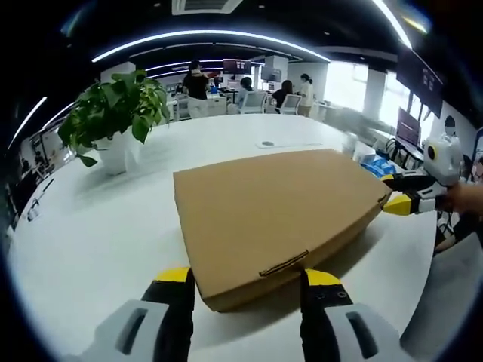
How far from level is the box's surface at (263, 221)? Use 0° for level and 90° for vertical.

1°

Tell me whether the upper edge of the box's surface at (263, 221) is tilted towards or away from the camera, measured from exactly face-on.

away

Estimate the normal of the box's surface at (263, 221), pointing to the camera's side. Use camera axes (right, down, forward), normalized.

(0.01, -0.83, -0.56)

